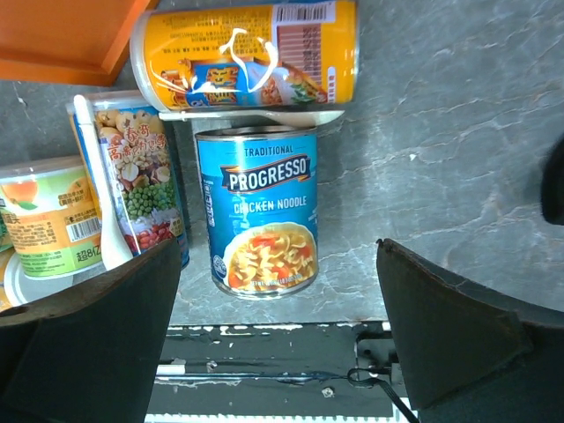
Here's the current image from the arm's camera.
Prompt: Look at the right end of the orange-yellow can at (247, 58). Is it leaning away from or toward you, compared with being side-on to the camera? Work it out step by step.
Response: Ends: right (357, 54); left (132, 62)
Axis, left to right (right, down, forward): [0.99, 0.03, -0.14]
Result: Toward

